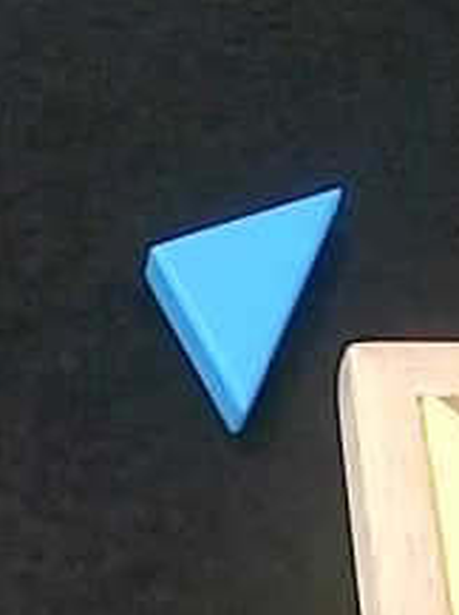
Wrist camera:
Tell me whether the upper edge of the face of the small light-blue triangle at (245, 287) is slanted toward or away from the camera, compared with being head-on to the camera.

Away from the camera

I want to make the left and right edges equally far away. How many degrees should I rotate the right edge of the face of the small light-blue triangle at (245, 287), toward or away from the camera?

Turn it 12° toward the camera

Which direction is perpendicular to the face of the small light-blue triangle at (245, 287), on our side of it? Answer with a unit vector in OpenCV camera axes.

(0.16, -0.60, -0.78)

